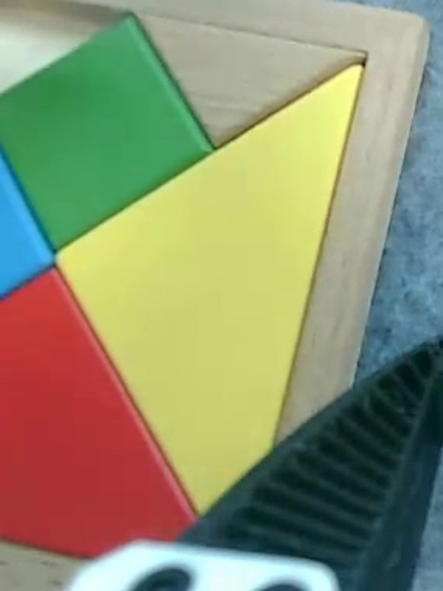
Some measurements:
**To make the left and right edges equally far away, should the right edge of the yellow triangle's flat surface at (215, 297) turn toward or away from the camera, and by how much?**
turn it 23° away from the camera

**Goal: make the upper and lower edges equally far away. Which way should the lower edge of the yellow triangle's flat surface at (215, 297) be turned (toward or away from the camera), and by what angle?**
turn it 5° away from the camera

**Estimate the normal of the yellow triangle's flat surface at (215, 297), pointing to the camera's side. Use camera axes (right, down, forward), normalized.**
[-0.38, -0.09, -0.92]

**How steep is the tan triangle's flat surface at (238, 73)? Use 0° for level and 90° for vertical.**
1°

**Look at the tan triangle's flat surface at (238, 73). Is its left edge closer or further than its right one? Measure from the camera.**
further

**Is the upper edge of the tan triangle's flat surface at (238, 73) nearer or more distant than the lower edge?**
more distant

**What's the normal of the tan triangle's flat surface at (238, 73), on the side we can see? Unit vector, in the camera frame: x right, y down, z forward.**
[-0.39, -0.10, -0.92]

